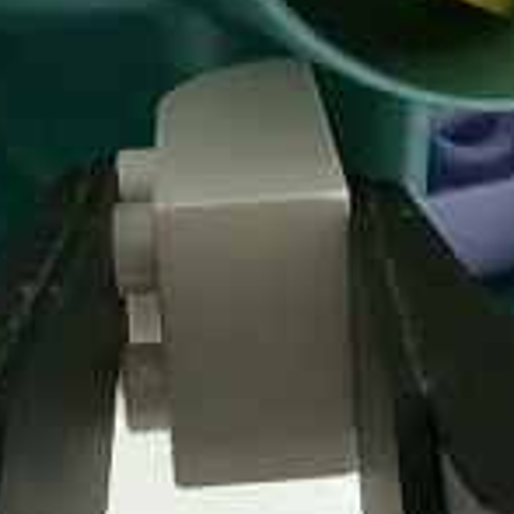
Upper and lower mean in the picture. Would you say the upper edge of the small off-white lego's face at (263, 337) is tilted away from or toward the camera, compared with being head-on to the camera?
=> toward
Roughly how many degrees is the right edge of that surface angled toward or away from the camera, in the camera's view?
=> 6 degrees away
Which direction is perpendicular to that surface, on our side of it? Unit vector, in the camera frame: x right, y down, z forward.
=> x=0.09, y=0.47, z=-0.88
